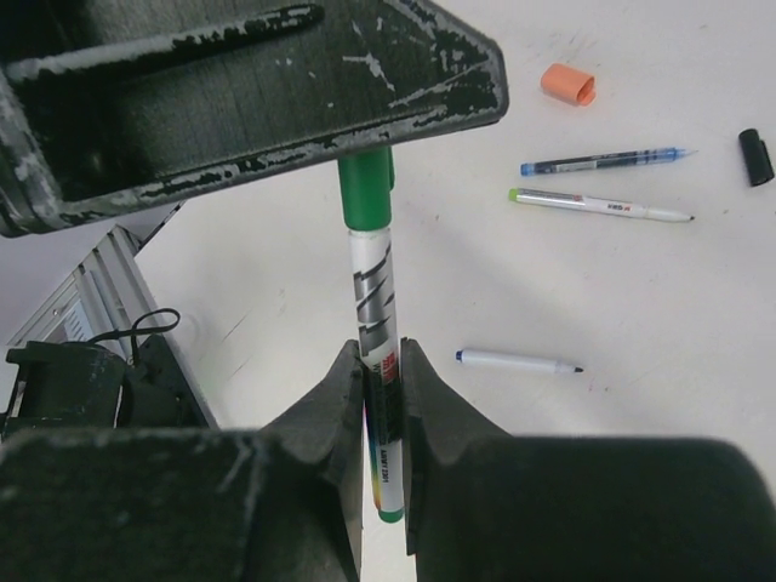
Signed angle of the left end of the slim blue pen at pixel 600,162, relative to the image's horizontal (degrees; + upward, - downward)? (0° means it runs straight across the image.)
-6
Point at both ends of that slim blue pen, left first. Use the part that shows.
520,170 and 690,152
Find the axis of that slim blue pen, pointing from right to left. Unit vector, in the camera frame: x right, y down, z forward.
(-0.90, 0.01, 0.43)
